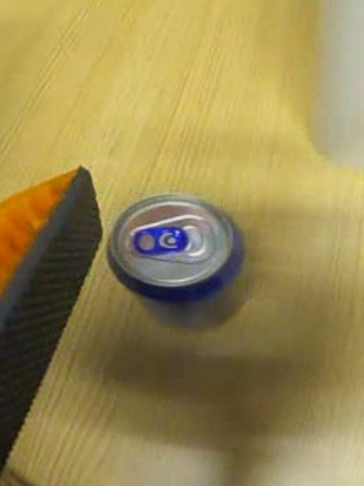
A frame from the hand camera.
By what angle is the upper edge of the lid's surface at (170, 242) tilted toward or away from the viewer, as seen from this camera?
8° away.

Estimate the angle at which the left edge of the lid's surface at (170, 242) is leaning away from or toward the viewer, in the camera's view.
6° away.

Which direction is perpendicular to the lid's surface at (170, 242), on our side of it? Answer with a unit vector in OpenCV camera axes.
(-0.09, -0.14, -0.99)

